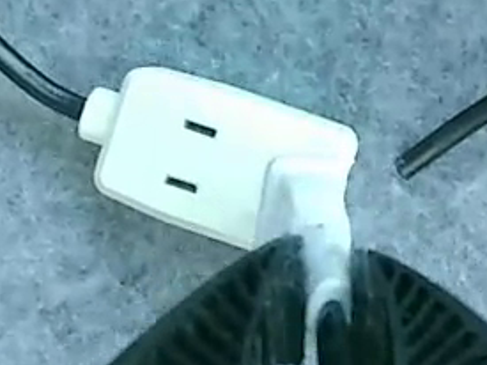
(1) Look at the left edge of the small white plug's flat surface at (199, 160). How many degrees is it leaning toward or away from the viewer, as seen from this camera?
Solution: 13° away from the viewer
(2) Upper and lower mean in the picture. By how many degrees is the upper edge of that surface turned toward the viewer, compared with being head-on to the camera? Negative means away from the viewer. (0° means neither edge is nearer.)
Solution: 4
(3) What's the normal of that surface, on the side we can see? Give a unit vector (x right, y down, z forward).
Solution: x=-0.18, y=0.10, z=-0.98
